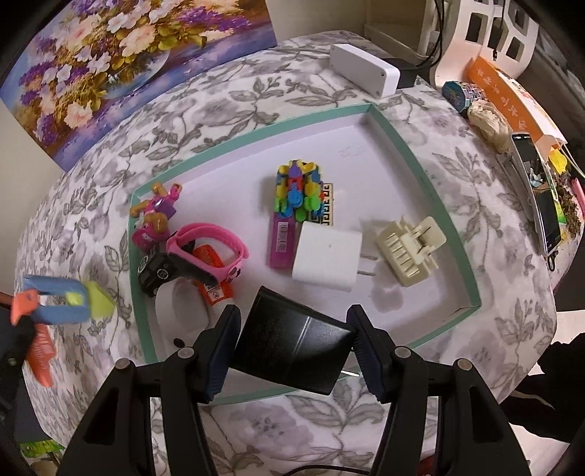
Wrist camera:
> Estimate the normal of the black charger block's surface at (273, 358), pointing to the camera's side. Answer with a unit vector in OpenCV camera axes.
(0.11, -0.25, -0.96)
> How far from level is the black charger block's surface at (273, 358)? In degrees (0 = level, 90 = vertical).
14°
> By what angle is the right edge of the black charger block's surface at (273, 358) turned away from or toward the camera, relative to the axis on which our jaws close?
6° away
